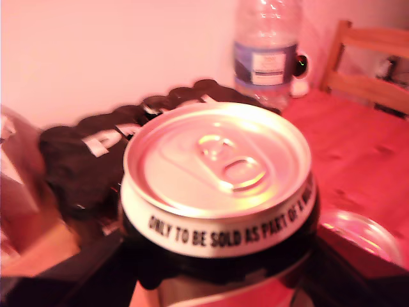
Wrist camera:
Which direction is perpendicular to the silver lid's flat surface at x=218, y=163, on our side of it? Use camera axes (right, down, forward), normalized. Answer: [-0.05, -0.75, -0.66]
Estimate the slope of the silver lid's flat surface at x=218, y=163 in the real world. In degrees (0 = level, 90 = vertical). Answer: 6 degrees
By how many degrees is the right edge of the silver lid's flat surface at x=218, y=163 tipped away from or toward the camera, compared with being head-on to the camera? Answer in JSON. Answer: {"direction": "toward", "degrees": 1}
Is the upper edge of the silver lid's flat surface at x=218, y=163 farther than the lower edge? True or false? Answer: true
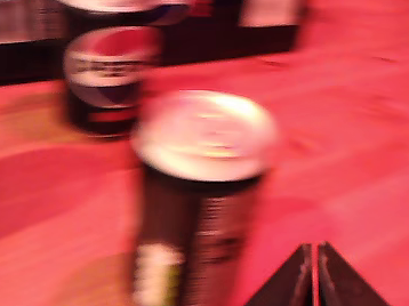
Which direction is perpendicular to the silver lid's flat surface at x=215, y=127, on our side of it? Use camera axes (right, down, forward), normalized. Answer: [0.12, -0.77, -0.63]
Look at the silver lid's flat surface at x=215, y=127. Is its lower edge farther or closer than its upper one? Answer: closer
